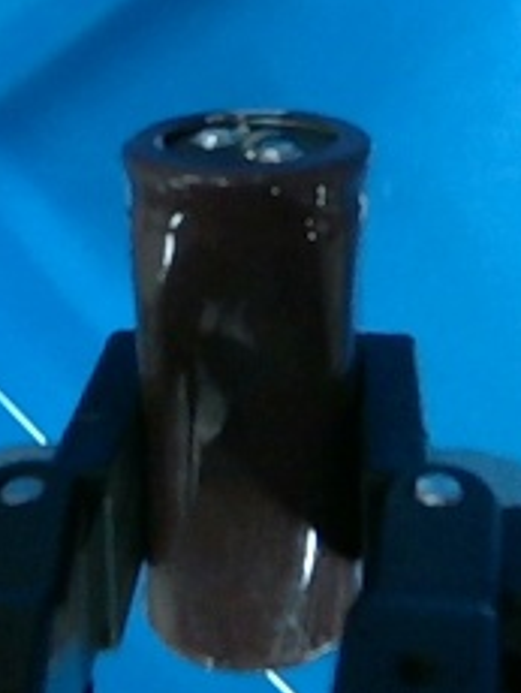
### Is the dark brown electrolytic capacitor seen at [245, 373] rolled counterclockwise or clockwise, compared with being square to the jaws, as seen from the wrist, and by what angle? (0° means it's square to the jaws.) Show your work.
Ends: lower [246, 667]; upper [245, 114]
Axis, upper to lower (right, down, forward): [0.01, 0.92, 0.38]
Fingers: [0.06, -0.37, 0.93]
Result: 1° clockwise

